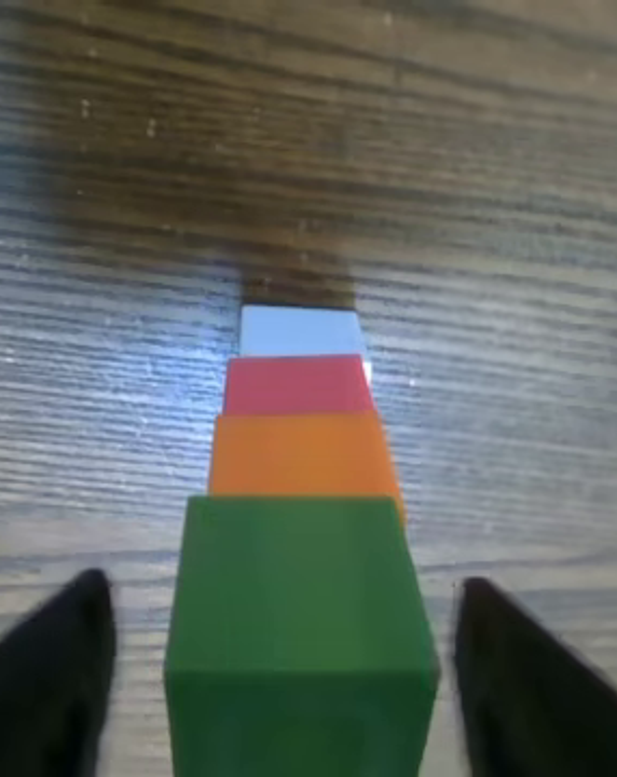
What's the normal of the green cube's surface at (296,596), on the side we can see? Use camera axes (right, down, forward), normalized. x=0.04, y=-0.89, z=-0.46
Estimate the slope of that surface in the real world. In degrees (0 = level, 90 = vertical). 89°
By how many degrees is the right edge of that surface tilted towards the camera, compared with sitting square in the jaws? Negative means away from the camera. -3
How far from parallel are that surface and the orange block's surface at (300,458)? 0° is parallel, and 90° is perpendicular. 1°
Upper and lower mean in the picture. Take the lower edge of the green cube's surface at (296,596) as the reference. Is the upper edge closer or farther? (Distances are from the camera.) farther
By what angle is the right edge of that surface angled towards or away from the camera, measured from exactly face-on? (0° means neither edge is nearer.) away from the camera by 3°
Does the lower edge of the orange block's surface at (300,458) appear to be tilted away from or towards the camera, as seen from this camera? towards the camera
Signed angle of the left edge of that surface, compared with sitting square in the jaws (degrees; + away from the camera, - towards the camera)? -2
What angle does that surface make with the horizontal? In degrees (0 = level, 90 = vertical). 90°
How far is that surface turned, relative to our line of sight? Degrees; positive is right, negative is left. 1
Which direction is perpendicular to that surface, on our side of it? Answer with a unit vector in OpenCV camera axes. x=0.01, y=-0.89, z=-0.46
